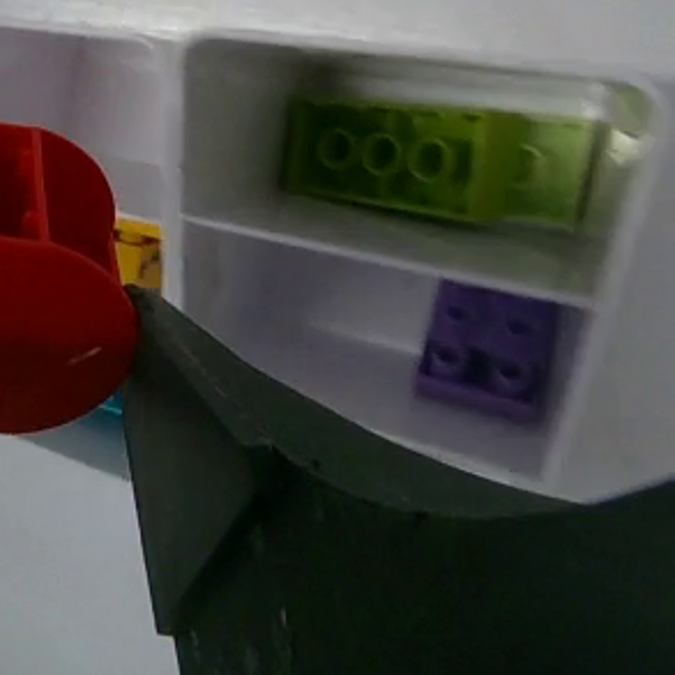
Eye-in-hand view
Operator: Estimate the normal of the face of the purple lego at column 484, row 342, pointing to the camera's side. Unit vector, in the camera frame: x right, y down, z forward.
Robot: (-0.01, -0.52, -0.85)
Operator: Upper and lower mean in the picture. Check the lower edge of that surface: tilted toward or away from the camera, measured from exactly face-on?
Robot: toward
